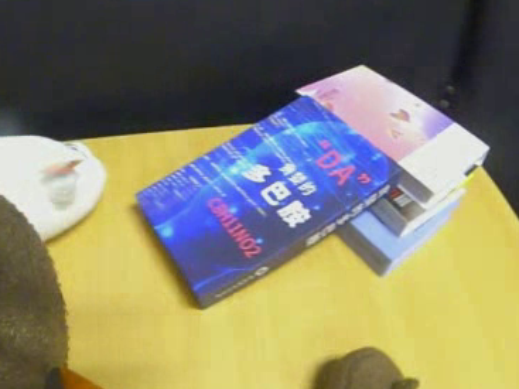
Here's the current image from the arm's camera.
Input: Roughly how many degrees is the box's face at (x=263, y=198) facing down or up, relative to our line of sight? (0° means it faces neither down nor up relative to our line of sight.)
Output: 35° up.
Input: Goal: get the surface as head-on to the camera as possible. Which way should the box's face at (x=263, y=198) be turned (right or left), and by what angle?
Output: Turn it 5° right.
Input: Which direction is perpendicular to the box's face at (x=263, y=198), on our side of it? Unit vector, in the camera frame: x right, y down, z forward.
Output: (-0.08, -0.58, -0.81)
